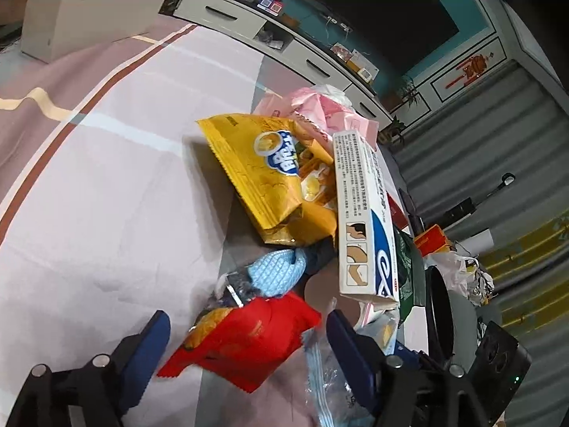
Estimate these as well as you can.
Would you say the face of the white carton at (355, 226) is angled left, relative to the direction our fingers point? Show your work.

Normal (right, down, forward): x=-0.21, y=-0.48, z=-0.85
Fingers: x=-0.16, y=-0.11, z=0.98
Result: Yes

